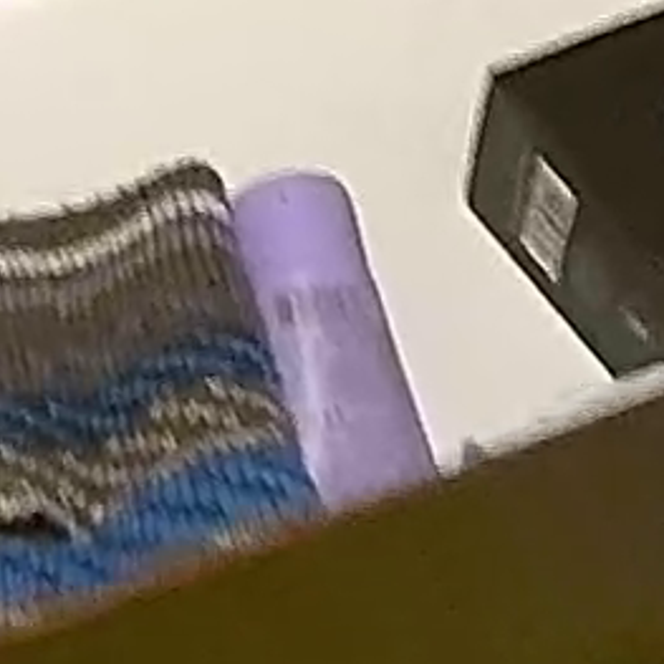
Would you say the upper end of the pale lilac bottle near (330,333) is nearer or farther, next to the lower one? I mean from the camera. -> Farther
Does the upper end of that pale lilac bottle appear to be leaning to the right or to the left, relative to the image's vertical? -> Left
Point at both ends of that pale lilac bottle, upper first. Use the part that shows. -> (281,169) and (379,496)
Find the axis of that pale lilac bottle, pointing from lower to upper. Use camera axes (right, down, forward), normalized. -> x=-0.26, y=-0.86, z=0.44
